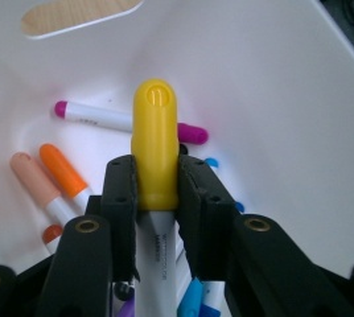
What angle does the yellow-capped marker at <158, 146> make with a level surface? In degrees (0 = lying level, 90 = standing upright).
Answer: 2°
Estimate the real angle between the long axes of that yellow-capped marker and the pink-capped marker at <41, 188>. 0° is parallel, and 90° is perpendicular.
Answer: 45°
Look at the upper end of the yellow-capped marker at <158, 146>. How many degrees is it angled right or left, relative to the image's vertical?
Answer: right by 2°
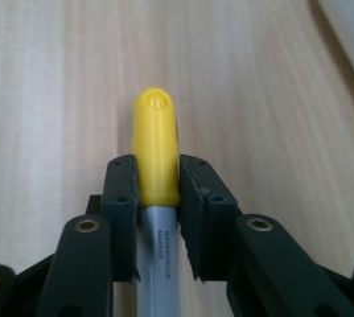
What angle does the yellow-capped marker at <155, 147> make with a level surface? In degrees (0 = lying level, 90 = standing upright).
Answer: 1°
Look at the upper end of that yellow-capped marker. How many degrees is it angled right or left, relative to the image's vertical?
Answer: left by 4°
